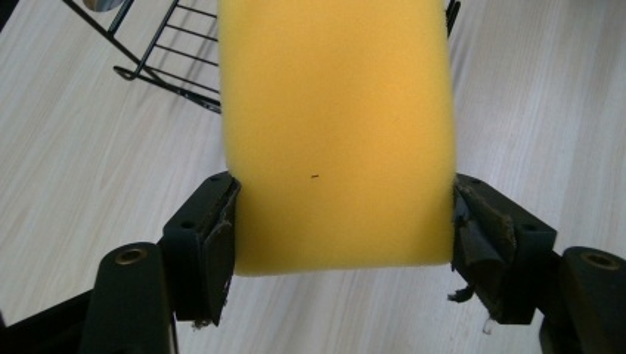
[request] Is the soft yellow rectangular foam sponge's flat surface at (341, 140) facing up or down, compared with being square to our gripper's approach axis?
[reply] Up
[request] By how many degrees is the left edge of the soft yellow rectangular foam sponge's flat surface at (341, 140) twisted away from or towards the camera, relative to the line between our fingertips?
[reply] Away by 3 deg
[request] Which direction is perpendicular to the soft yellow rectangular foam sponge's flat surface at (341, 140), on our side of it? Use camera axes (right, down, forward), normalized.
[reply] x=-0.05, y=0.01, z=-1.00
